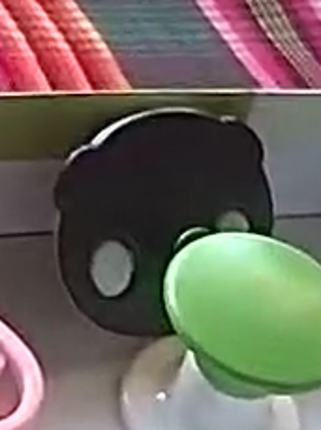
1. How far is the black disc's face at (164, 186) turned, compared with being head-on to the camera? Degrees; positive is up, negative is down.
-1
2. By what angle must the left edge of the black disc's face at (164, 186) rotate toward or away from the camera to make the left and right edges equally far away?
Turn it 31 deg away from the camera
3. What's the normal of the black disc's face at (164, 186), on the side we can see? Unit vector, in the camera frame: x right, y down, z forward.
(0.52, 0.03, -0.86)
